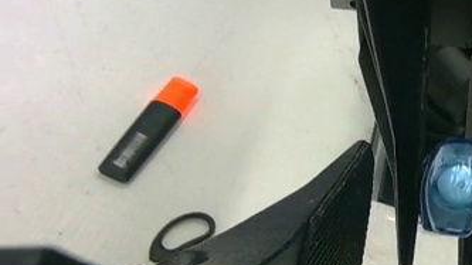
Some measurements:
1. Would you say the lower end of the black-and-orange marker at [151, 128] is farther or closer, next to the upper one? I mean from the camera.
Closer
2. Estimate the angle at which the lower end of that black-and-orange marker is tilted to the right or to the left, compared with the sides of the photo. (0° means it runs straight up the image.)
39 degrees left
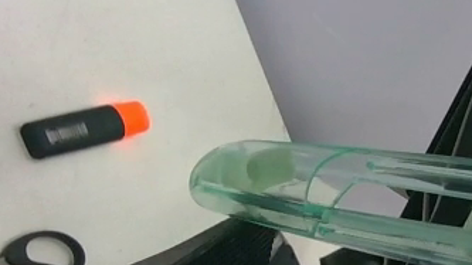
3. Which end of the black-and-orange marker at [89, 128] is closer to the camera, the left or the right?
Left
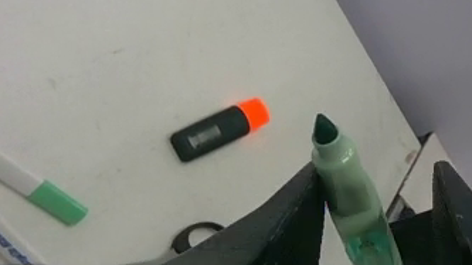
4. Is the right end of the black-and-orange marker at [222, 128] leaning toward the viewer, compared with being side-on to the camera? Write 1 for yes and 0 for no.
0
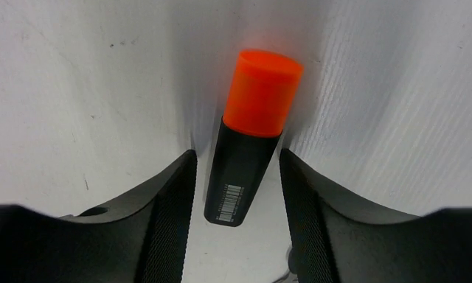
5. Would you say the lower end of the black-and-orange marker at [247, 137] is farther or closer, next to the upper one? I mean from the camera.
Farther
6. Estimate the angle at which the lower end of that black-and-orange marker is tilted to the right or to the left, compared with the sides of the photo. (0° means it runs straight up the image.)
16 degrees left
